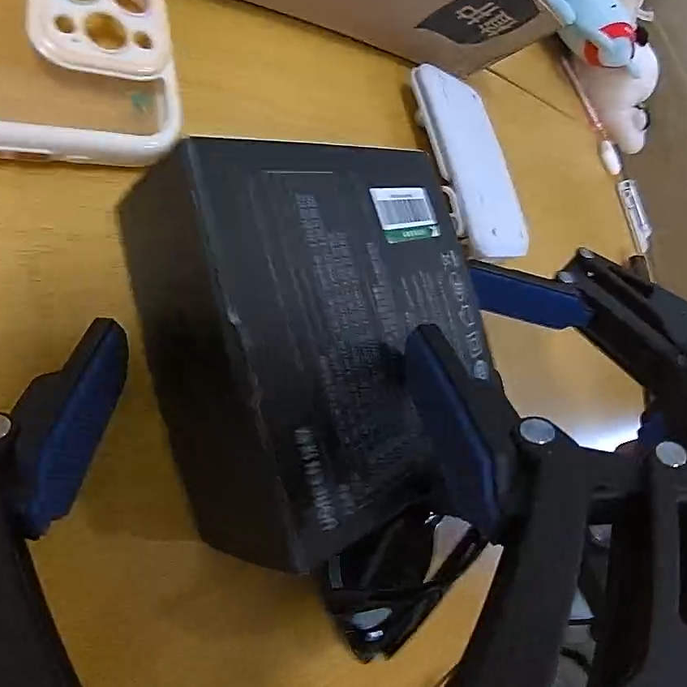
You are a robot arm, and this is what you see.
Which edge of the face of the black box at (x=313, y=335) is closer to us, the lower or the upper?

lower

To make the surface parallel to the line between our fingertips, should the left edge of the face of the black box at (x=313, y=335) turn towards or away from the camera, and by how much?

turn it away from the camera by 32°

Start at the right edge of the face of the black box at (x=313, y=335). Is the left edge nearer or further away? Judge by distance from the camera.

nearer

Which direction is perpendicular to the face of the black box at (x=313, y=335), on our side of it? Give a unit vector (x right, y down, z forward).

(0.66, -0.14, -0.74)

